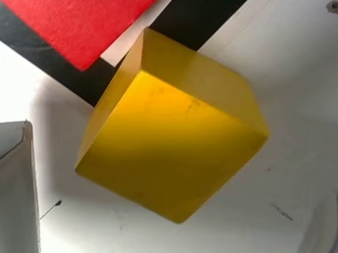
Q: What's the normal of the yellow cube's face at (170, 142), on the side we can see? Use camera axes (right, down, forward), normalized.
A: (0.03, 0.49, -0.87)
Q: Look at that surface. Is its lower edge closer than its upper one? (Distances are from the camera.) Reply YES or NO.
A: NO
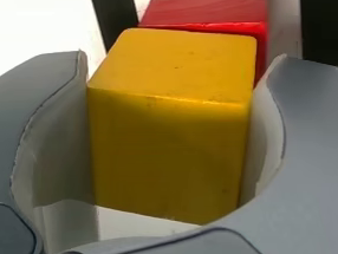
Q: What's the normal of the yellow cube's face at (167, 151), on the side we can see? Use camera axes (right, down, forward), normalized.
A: (-0.17, 0.51, -0.84)
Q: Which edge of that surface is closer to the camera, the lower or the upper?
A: The upper edge.
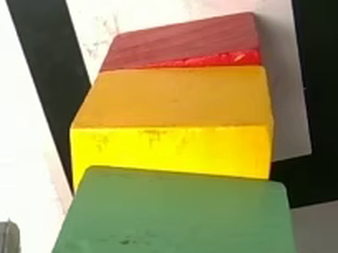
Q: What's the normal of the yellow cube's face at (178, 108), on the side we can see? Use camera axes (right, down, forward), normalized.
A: (-0.03, -0.93, -0.37)
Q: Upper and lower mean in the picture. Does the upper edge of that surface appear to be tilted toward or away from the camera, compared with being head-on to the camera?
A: Away from the camera.
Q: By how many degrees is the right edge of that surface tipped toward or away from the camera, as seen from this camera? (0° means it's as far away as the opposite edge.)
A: Toward the camera by 4 degrees.
